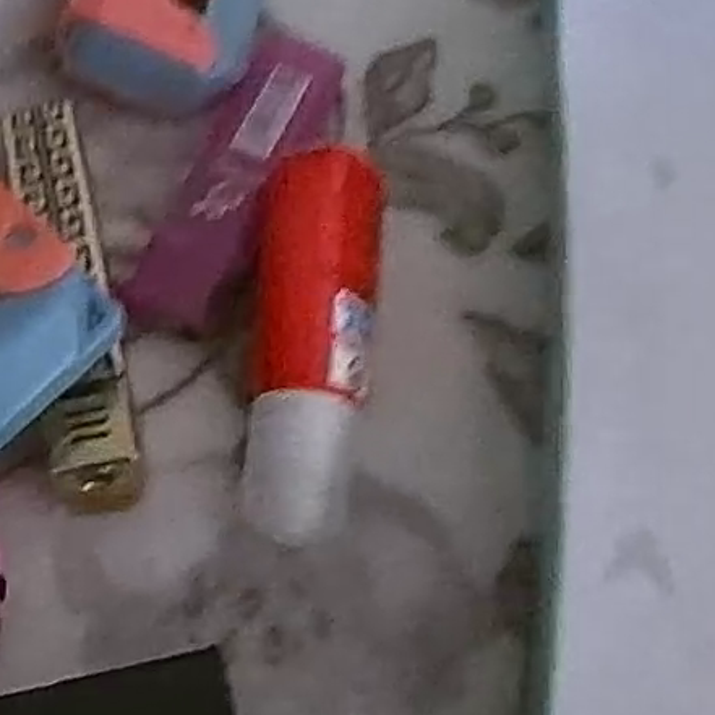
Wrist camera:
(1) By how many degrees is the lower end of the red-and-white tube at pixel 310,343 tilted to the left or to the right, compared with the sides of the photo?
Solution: left by 6°
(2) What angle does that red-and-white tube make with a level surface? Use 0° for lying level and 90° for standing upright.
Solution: 9°
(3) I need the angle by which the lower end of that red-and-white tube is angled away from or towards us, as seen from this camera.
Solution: towards by 21°
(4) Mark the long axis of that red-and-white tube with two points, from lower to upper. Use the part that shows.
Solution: 286,543 and 328,142
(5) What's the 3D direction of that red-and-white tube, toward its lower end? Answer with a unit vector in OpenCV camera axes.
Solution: (-0.10, 0.94, -0.33)
